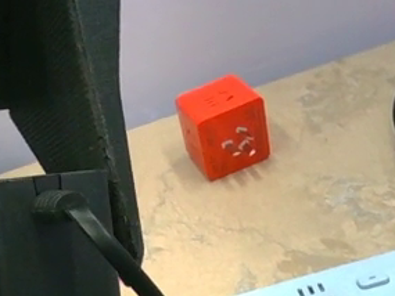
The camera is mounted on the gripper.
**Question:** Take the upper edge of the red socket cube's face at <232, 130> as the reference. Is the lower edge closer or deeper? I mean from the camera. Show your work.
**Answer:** Normal (right, down, forward): (0.32, 0.41, -0.85)
Result: deeper

